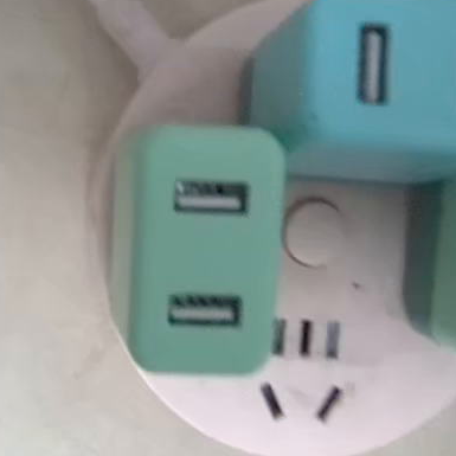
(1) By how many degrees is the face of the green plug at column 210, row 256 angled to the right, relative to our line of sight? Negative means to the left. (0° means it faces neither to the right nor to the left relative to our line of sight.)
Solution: 11
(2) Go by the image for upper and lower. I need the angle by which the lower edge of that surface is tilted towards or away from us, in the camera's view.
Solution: away from us by 7°
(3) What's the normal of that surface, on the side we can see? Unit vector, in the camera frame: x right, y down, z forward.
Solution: [0.22, 0.09, -0.97]
